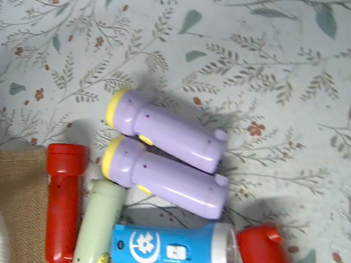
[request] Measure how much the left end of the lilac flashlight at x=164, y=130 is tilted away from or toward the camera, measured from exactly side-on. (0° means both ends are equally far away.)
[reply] Away by 18°
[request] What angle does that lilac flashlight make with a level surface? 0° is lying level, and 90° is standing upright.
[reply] 5°
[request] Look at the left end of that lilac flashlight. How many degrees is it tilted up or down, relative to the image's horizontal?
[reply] Up by 28°
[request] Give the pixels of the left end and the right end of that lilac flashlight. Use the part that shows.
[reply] x=110, y=102 and x=220, y=160
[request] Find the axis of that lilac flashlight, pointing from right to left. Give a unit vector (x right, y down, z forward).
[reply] [-0.87, -0.43, 0.26]
